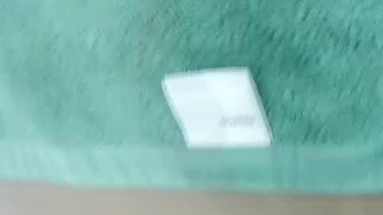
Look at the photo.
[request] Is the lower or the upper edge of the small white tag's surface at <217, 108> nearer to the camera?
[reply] upper
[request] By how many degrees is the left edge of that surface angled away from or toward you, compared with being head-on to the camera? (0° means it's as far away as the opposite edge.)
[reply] away by 21 degrees
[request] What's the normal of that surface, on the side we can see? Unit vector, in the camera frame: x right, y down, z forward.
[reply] [-0.39, 0.32, -0.86]
